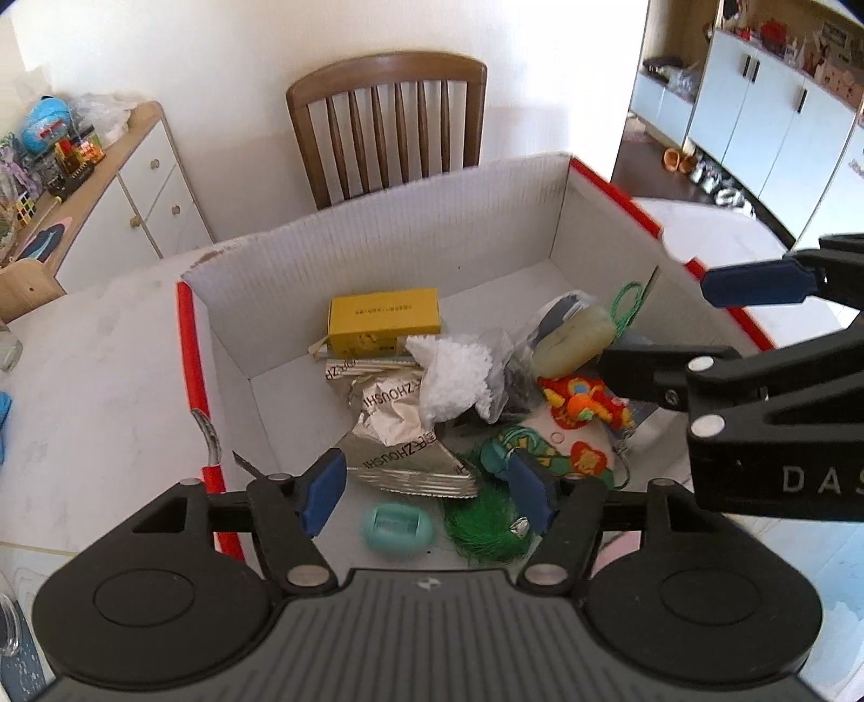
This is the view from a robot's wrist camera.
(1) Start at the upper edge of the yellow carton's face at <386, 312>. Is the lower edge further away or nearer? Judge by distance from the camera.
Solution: nearer
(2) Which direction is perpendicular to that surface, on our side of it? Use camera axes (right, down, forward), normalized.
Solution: (-0.01, -0.49, -0.87)
